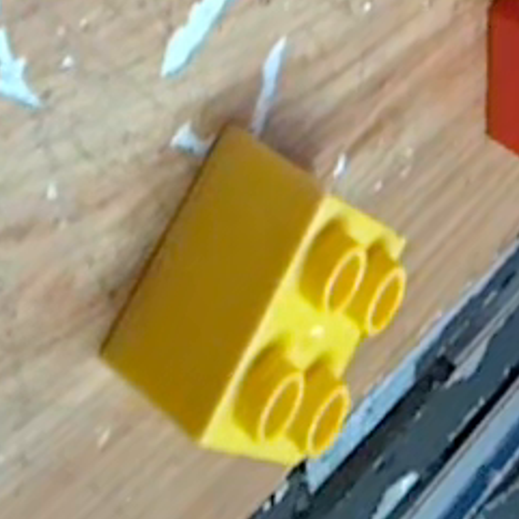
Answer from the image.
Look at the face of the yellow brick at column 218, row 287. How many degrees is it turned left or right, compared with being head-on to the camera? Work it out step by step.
Normal (right, down, forward): [-0.41, -0.16, -0.90]
Result: left by 26°
